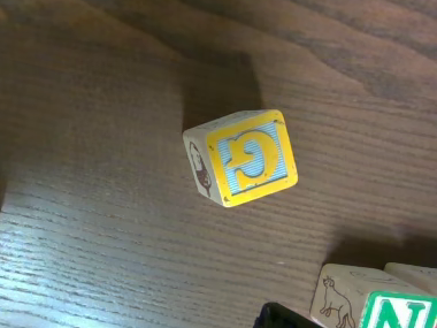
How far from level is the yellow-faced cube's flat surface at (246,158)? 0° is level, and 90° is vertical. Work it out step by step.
Normal (right, down, forward): x=0.36, y=0.10, z=-0.93
Up: x=0.35, y=0.11, z=-0.93
Result: 0°
